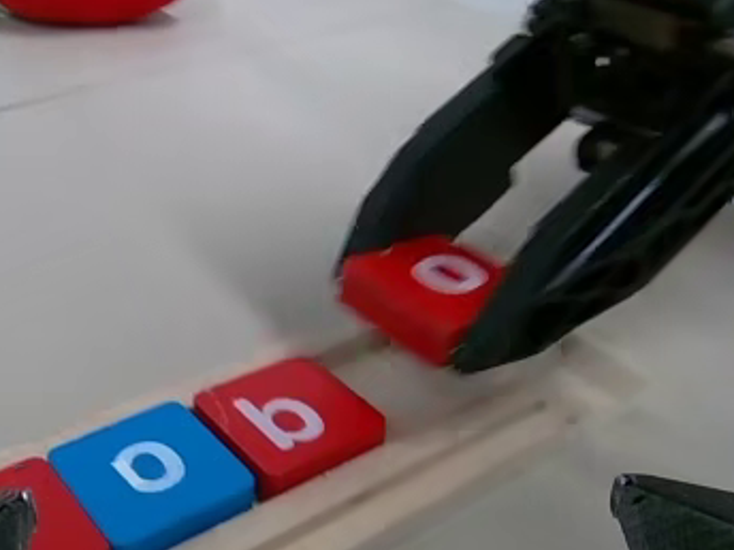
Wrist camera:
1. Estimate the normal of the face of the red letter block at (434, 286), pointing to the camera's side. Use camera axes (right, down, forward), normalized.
x=0.07, y=-0.87, z=-0.49
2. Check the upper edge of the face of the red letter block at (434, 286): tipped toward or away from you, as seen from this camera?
Away
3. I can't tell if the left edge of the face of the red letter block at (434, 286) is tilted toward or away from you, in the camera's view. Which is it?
Toward
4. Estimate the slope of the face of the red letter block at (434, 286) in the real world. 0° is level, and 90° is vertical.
1 degree
